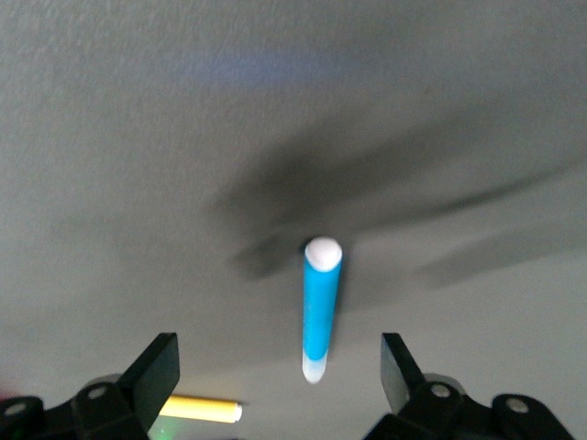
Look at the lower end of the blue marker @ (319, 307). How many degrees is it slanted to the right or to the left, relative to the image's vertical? 5 degrees left
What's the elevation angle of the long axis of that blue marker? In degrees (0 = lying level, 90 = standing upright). 0 degrees
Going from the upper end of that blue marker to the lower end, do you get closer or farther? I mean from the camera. farther
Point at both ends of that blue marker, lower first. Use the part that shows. (312, 382) and (325, 237)
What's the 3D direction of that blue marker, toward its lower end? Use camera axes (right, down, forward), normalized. x=0.01, y=0.70, z=0.72
